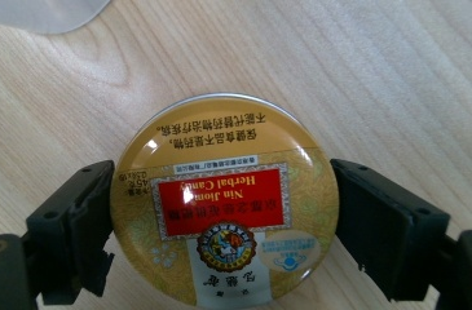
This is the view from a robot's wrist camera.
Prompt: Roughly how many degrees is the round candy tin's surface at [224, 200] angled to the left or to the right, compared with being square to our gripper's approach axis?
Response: left by 5°

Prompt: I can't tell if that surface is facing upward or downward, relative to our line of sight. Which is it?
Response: down

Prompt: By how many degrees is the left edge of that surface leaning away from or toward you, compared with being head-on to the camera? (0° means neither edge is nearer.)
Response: toward by 1°

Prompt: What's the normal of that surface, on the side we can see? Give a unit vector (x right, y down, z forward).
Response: [0.05, 0.20, -0.98]

